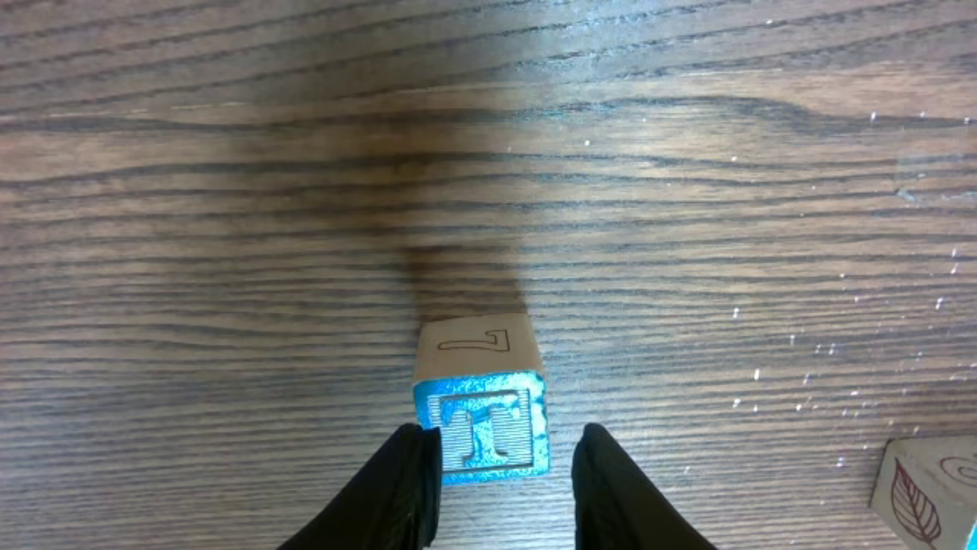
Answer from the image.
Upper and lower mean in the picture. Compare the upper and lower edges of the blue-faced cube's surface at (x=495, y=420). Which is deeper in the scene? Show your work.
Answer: Normal (right, down, forward): [0.11, 0.07, -0.99]
Result: lower
